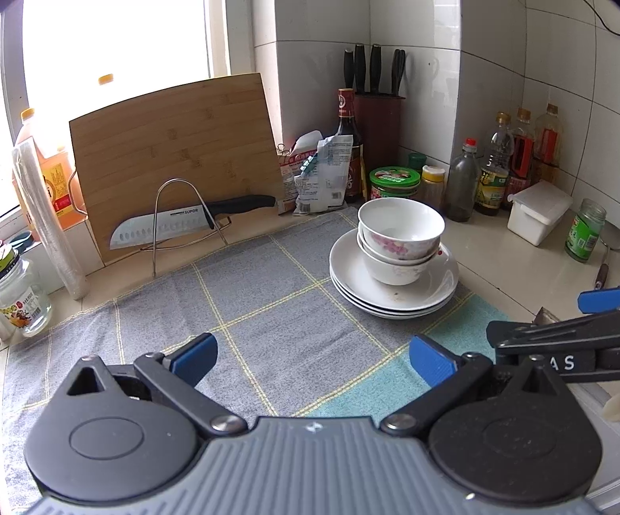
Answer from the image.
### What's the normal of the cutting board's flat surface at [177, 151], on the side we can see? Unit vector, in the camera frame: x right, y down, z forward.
[0.50, 0.20, -0.84]

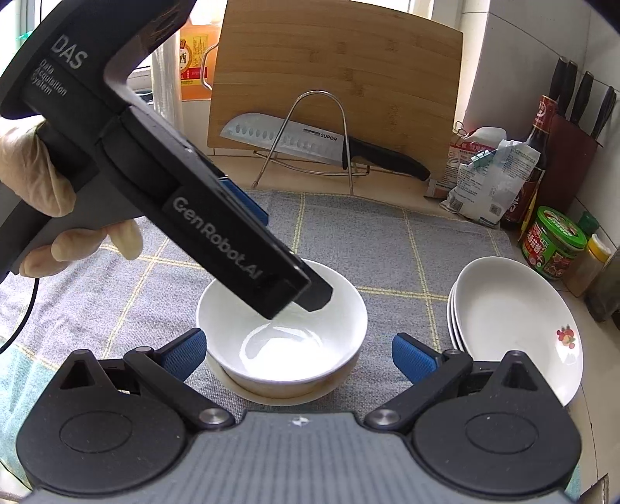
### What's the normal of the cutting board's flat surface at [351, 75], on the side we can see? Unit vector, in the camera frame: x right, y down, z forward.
[-0.02, 0.39, -0.92]

